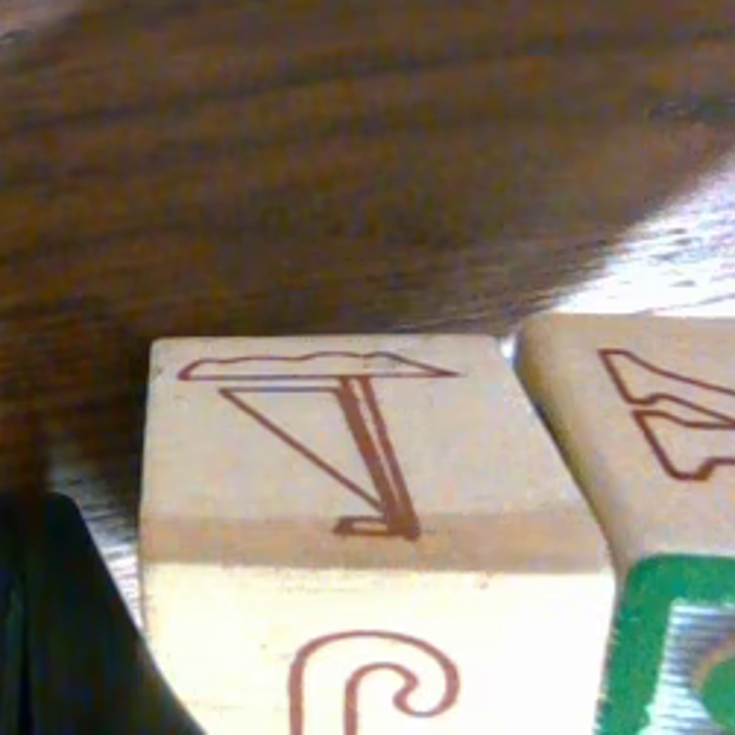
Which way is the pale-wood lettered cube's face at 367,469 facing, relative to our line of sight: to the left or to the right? to the right
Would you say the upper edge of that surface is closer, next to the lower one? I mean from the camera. no
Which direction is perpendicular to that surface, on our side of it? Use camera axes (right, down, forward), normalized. [0.09, -0.80, -0.59]
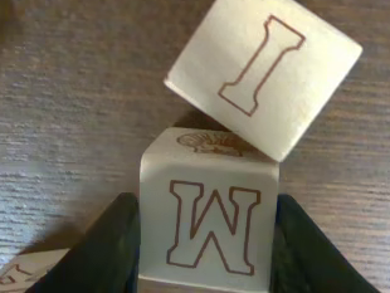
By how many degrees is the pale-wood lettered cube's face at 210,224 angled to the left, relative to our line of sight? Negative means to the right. 6
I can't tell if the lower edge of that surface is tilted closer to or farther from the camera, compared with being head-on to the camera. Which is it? farther from the camera
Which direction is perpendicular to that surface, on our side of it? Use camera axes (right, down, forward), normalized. [-0.14, 0.22, -0.97]
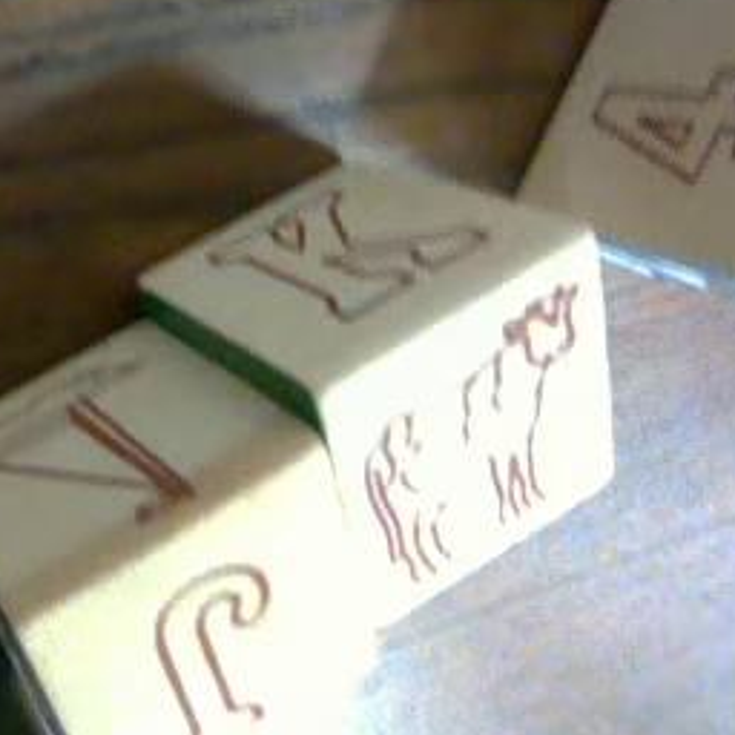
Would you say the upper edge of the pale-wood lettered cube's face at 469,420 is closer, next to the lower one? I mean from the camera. yes
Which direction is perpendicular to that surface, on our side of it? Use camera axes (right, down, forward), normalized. [0.67, 0.34, -0.66]
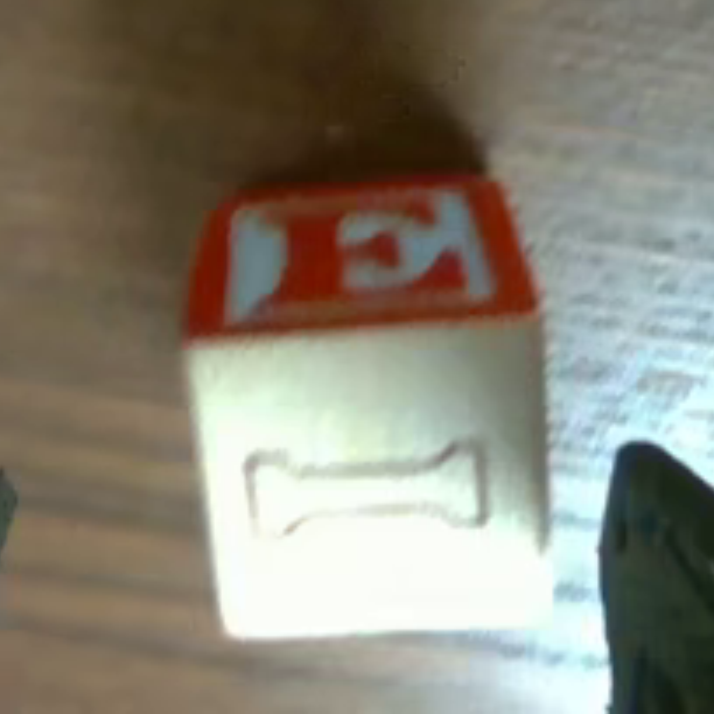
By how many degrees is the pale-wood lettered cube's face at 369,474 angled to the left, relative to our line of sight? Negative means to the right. 0
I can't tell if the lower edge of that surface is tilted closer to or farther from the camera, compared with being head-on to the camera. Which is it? farther from the camera
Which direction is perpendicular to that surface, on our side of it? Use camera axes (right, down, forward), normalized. [0.00, 0.49, -0.87]
